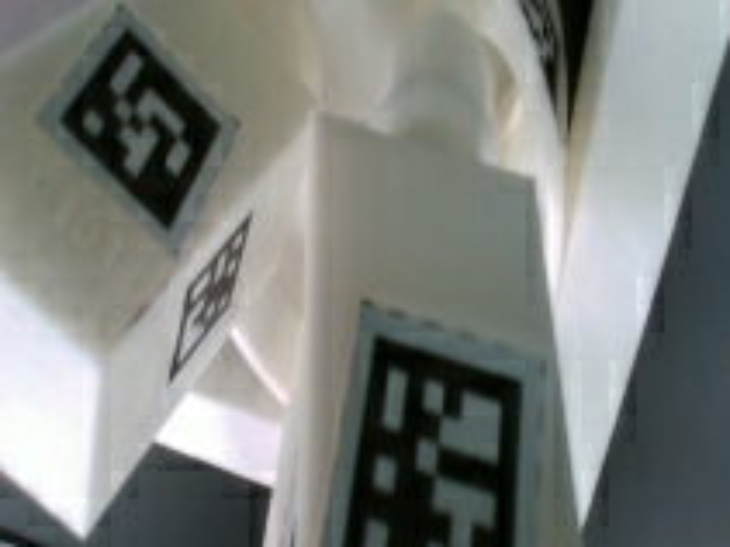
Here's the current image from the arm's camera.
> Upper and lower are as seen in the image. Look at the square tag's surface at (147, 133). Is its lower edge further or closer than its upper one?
closer
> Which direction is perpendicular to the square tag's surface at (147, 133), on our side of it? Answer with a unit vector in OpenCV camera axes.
[0.41, -0.61, -0.67]
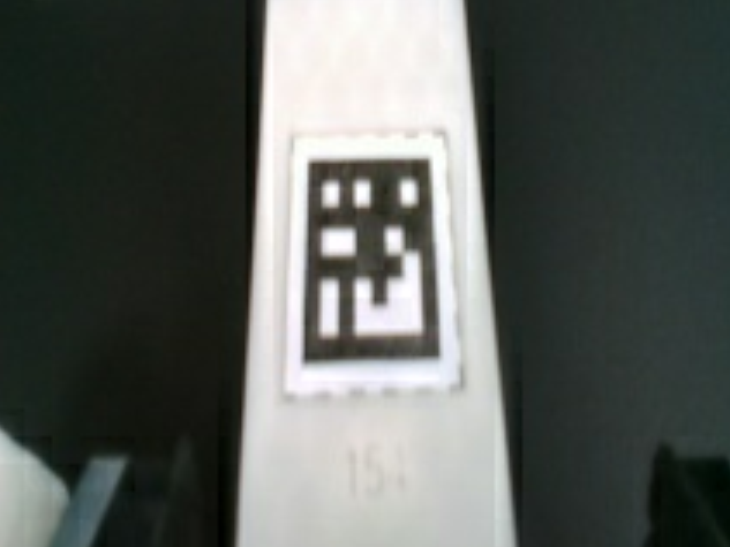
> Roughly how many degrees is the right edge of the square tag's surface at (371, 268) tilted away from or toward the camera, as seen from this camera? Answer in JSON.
{"direction": "none", "degrees": 0}
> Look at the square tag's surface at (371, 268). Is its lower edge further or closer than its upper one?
closer
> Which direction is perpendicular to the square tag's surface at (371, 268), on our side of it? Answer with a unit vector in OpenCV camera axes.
[-0.02, -0.49, -0.87]
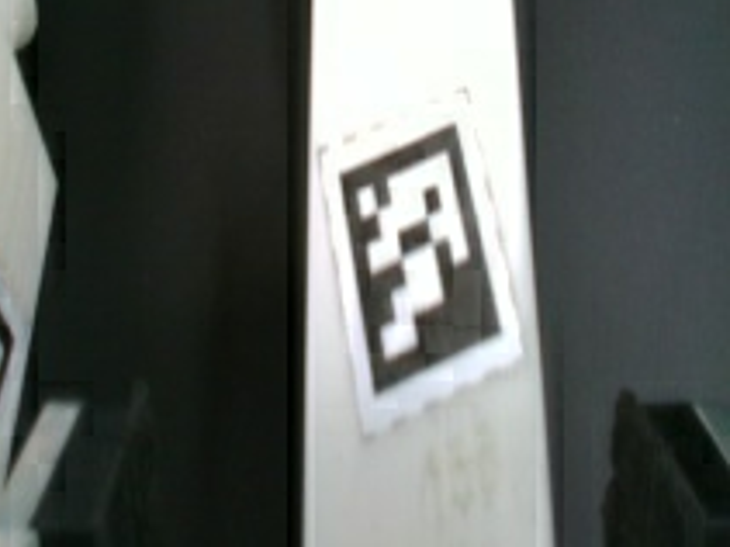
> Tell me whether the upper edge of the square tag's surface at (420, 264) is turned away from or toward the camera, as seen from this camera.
away
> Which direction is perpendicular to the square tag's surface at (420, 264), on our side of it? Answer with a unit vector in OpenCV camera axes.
[0.06, -0.28, -0.96]
